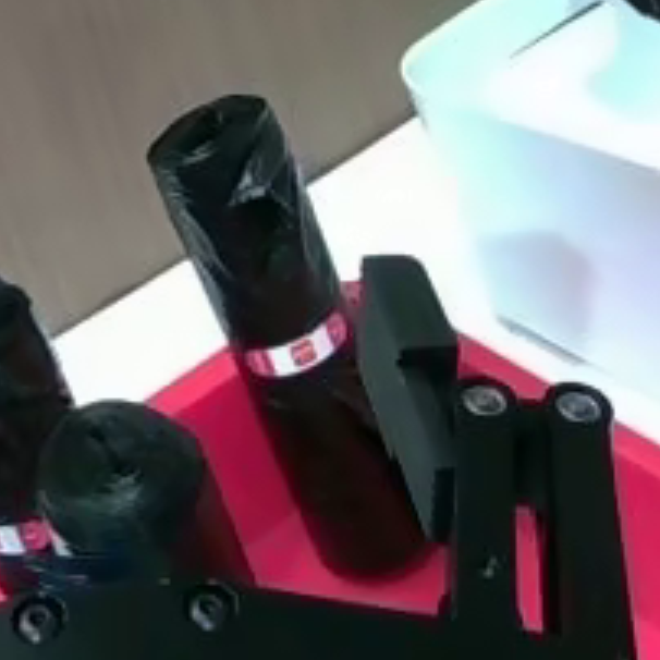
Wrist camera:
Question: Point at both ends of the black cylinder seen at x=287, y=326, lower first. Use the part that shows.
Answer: x=372, y=579 and x=211, y=101

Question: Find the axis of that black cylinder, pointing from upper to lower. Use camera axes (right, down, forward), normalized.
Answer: x=0.26, y=0.83, z=0.49

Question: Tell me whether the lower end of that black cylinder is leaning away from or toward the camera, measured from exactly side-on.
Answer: Away.

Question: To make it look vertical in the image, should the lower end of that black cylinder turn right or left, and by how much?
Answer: Turn it 19 degrees left.

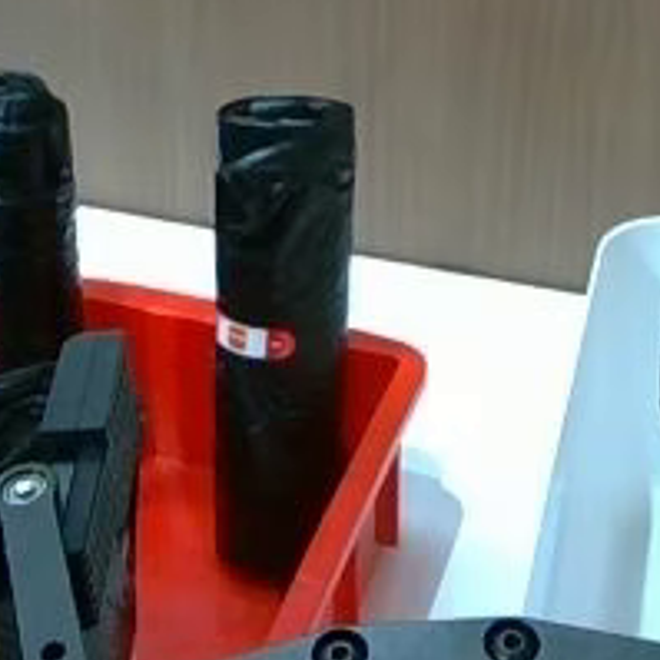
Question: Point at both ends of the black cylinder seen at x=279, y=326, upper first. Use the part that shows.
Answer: x=288, y=96 and x=269, y=578

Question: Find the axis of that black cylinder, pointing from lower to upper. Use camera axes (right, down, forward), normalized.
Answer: x=0.04, y=-0.89, z=-0.46

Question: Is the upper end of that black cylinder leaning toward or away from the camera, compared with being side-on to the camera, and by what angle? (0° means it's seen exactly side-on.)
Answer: 28 degrees toward.

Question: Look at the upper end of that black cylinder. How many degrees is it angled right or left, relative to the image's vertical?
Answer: 2 degrees right.

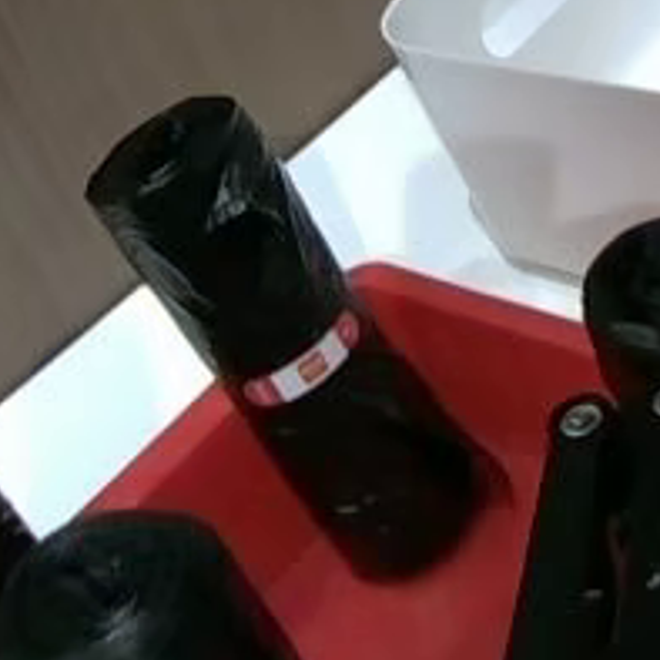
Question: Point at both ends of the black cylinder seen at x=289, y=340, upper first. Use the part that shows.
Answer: x=146, y=123 and x=436, y=559

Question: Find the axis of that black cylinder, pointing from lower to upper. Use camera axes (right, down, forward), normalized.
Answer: x=-0.47, y=-0.71, z=-0.53

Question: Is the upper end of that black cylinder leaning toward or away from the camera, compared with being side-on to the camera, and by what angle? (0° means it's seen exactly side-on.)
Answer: 32 degrees toward.

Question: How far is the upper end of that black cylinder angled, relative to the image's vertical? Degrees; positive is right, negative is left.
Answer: -34

